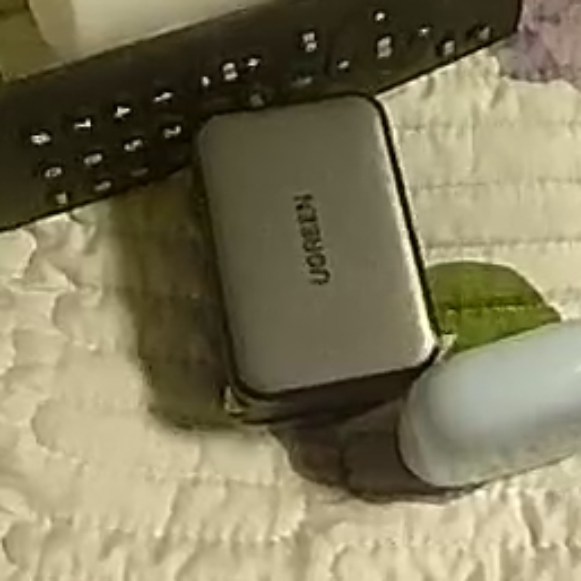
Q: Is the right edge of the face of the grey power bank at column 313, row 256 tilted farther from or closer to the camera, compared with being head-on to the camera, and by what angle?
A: 4° farther
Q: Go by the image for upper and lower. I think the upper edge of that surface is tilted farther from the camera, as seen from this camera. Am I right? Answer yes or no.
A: yes
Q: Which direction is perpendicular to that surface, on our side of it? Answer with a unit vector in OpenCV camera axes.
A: x=0.05, y=-0.23, z=-0.97
